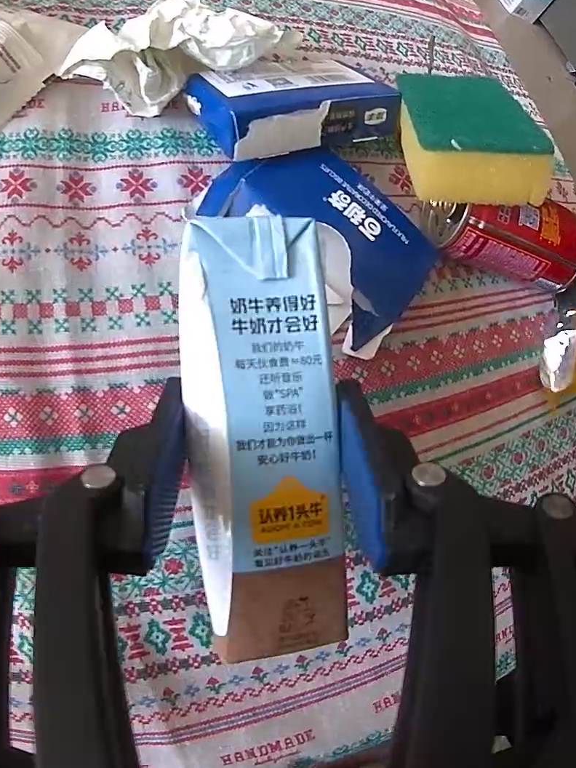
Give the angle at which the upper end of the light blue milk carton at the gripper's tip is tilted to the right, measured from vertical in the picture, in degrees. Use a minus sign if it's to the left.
-4
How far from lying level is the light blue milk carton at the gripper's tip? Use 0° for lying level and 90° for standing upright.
5°
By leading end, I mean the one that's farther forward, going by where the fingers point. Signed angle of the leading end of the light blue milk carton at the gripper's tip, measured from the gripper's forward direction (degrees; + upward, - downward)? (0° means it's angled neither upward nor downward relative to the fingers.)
60
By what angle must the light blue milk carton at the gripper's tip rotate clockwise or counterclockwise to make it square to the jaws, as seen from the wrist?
turn it clockwise by 4°
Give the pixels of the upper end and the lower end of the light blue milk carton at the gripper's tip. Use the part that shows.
<249, 214> and <277, 659>
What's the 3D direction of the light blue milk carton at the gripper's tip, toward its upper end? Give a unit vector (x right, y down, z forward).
x=-0.07, y=-1.00, z=0.02
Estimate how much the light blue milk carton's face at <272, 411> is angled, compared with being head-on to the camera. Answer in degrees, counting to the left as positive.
-10
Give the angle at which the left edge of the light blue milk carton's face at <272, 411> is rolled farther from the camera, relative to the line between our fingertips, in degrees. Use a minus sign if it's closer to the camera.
-8
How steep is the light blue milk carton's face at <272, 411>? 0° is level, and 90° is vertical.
9°
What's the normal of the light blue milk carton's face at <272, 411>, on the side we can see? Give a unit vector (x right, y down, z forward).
x=0.21, y=-0.03, z=-0.98
